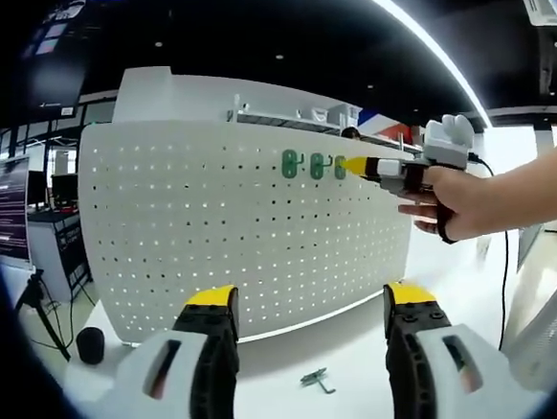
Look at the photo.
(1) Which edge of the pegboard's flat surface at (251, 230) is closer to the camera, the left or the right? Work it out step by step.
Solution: Normal (right, down, forward): [0.38, 0.14, -0.92]
Result: The left edge
